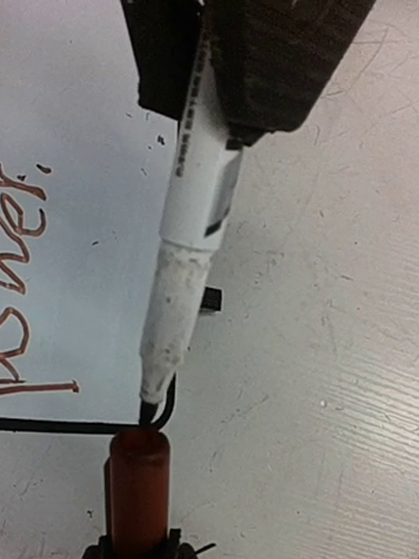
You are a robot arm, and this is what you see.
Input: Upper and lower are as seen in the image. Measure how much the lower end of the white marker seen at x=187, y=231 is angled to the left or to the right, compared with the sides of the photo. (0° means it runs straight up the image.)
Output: 10 degrees left
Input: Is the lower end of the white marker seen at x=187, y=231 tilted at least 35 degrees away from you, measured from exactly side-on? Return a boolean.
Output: false
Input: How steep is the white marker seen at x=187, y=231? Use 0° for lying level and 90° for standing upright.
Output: 33 degrees
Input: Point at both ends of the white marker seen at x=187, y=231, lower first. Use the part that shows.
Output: x=151, y=425 and x=220, y=36
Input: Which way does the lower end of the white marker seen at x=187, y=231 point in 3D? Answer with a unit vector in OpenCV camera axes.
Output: (-0.20, 0.93, 0.30)
